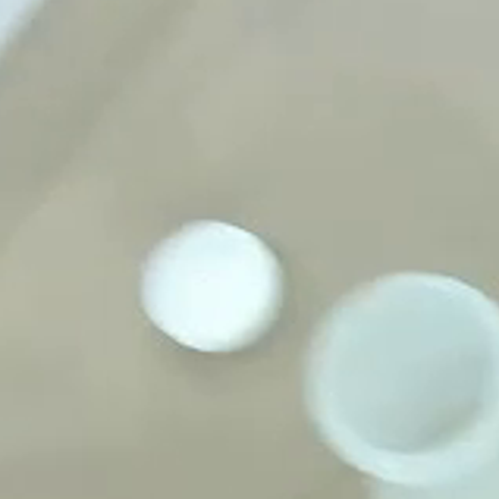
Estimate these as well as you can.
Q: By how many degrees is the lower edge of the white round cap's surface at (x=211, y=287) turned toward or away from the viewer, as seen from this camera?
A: 24° toward
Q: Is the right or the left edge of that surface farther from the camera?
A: left
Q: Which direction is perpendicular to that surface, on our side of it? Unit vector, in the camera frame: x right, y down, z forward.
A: [-0.41, -0.39, -0.83]
